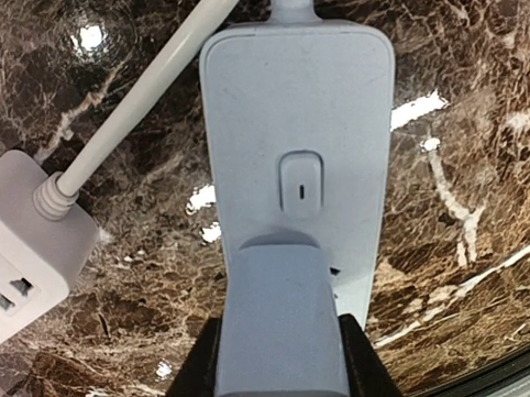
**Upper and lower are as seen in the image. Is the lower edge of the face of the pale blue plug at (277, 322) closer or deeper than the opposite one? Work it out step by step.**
Normal (right, down, forward): [-0.02, -0.83, -0.56]
Result: Closer

